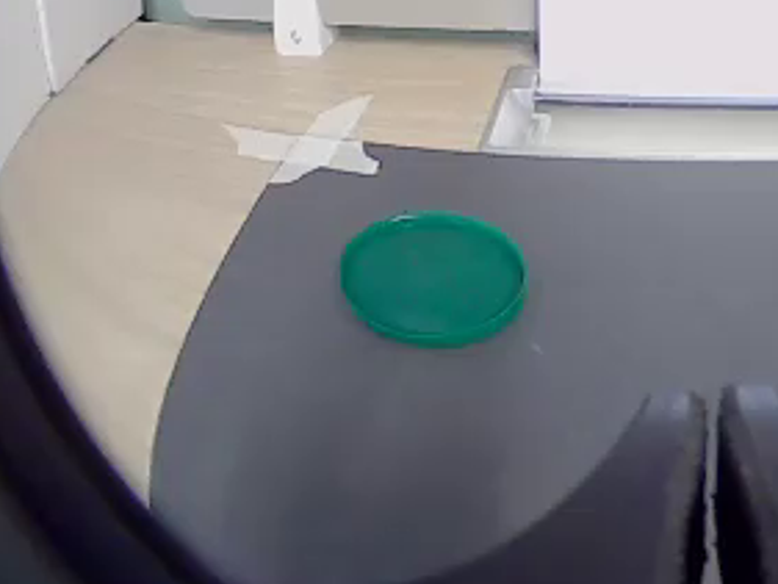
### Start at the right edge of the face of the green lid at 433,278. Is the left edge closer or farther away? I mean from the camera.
Farther away

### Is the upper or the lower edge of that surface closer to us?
Lower

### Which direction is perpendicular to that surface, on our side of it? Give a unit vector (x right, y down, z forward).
(-0.19, -0.72, -0.66)

